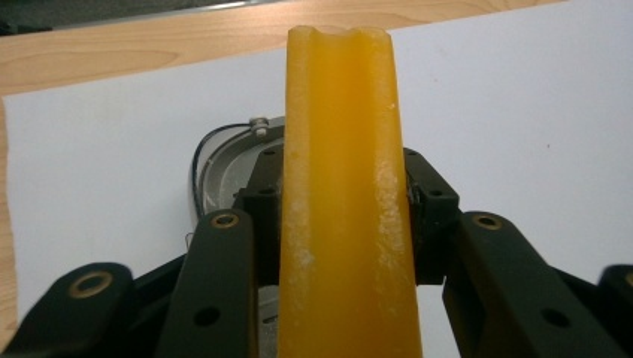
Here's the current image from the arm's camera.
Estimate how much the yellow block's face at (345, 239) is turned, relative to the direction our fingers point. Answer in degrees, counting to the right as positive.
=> 3
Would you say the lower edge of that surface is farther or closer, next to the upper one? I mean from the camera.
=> Closer.
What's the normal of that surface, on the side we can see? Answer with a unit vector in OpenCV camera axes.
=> (0.05, -0.32, -0.95)
